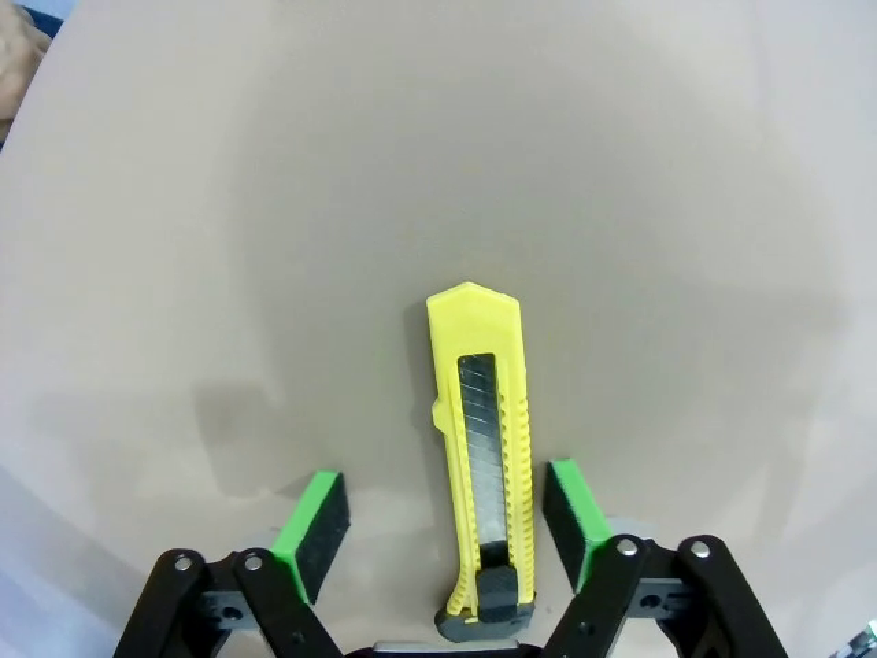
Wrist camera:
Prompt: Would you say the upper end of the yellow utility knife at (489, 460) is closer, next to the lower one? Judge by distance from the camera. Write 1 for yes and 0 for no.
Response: 1

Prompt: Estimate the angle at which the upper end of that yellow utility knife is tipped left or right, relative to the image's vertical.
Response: left by 5°

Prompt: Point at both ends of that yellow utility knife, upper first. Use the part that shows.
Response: (473, 282) and (502, 638)

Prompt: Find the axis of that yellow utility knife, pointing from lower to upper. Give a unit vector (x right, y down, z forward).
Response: x=-0.12, y=-0.92, z=-0.36

